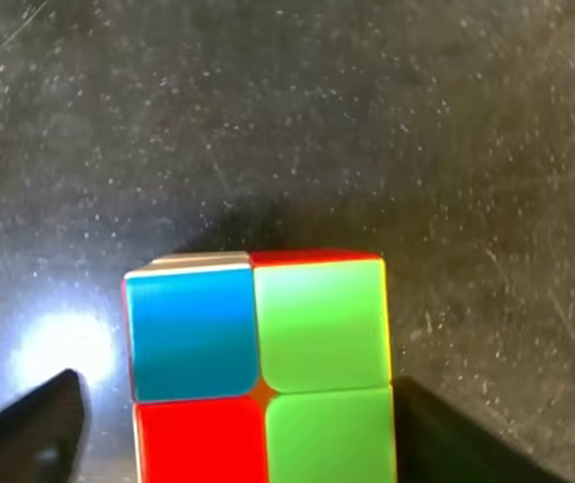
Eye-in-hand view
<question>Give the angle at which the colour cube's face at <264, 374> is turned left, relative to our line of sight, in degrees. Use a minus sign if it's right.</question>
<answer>-3</answer>
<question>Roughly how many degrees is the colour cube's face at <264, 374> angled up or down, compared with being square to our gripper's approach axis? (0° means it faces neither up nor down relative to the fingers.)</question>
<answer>28° up</answer>
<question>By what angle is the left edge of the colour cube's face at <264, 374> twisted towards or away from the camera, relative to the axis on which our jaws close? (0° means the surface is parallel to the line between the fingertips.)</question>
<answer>0°</answer>
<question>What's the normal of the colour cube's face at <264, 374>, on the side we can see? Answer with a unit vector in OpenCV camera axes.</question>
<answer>x=0.11, y=-0.01, z=-0.99</answer>
